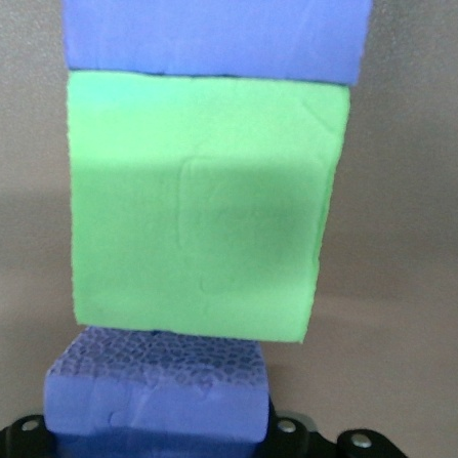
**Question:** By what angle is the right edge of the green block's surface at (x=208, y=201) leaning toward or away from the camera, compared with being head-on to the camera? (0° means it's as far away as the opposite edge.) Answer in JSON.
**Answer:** {"direction": "toward", "degrees": 2}

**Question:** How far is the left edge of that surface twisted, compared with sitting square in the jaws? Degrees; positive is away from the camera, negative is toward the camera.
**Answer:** 4

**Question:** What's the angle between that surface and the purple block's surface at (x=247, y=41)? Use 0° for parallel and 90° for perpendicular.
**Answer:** 4°

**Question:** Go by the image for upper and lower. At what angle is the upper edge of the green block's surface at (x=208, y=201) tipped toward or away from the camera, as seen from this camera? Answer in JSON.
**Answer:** {"direction": "toward", "degrees": 10}

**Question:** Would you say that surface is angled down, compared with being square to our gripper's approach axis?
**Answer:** yes

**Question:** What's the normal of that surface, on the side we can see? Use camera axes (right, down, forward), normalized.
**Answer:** [0.01, 0.24, -0.97]

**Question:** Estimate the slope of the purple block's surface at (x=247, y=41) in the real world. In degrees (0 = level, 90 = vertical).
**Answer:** 3°

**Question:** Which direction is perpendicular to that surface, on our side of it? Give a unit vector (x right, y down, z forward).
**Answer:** [-0.03, 0.31, -0.95]

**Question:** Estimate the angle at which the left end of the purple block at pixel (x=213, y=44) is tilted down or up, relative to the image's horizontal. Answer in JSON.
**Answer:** {"direction": "up", "degrees": 1}

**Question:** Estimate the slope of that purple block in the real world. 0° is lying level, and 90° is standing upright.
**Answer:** 0°

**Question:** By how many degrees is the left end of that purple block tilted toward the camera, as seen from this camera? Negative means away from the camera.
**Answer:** -4

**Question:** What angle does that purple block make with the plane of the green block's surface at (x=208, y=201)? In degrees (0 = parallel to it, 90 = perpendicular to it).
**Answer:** 1°

